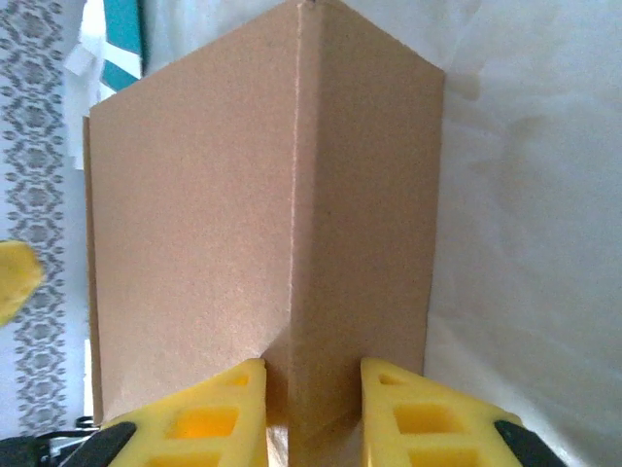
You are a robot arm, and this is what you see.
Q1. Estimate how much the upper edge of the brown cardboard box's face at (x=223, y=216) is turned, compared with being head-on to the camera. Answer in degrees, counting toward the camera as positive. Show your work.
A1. Normal (right, down, forward): [-0.71, 0.06, -0.70]
Result: 3

